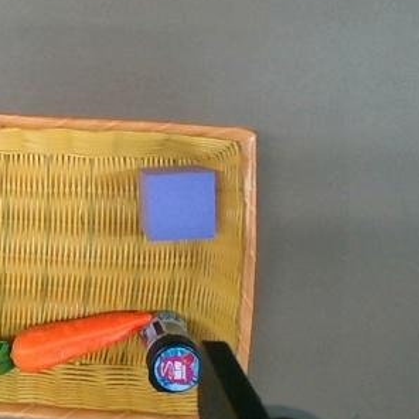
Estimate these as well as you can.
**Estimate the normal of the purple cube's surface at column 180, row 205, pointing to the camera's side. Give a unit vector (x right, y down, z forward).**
(0.22, 0.17, -0.96)

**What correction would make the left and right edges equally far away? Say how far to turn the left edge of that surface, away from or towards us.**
turn it away from us by 10°

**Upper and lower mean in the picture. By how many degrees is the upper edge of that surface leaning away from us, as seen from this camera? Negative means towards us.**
-9

